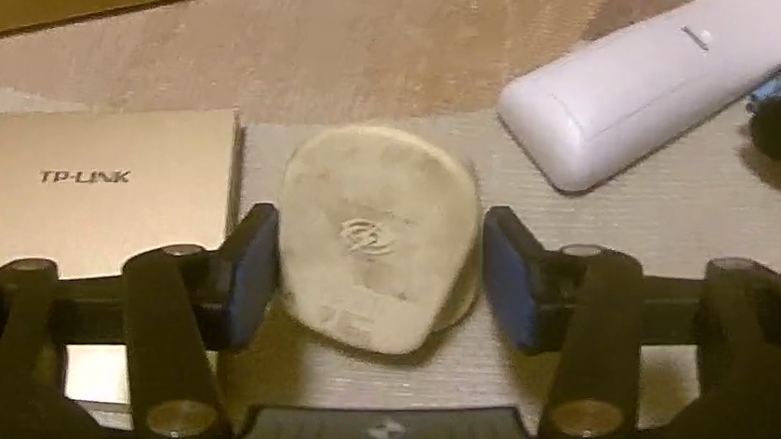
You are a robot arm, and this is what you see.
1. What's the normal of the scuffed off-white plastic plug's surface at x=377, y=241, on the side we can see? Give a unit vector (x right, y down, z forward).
[-0.19, 0.13, -0.97]
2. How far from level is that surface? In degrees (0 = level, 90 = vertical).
38 deg.
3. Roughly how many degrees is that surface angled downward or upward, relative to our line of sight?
Down by 9 deg.
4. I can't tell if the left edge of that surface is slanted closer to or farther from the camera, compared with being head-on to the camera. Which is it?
Farther.
